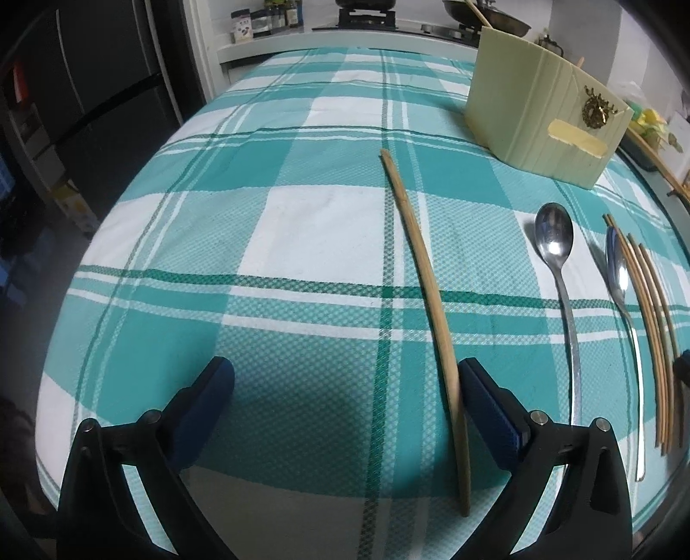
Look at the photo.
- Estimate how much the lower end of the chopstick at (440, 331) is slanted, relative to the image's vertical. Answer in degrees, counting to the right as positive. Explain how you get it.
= Ends: lower (466, 516); upper (383, 148)
Result: 13
